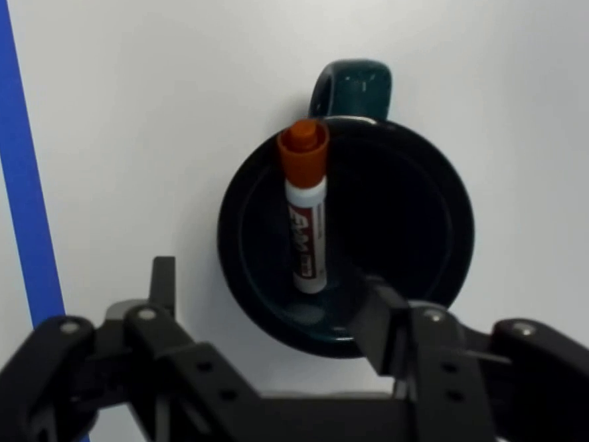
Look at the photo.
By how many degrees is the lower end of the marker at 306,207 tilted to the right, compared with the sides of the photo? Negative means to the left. 2
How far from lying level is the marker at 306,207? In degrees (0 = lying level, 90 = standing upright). 44 degrees
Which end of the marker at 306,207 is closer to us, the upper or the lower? the upper end
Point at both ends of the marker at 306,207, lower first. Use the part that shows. 310,293 and 303,119
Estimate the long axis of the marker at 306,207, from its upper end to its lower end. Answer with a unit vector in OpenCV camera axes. x=0.05, y=0.65, z=0.76
